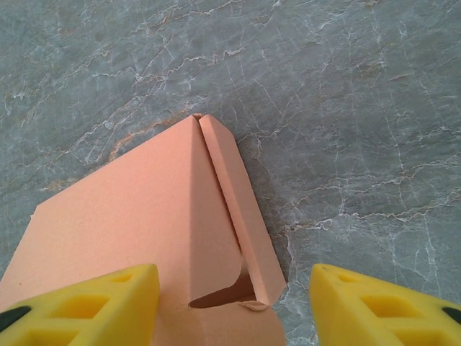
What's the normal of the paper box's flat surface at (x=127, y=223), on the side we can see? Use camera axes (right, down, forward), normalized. (-0.53, -0.49, -0.69)
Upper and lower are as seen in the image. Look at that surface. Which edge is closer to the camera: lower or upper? the lower edge
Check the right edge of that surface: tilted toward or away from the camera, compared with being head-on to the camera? toward the camera
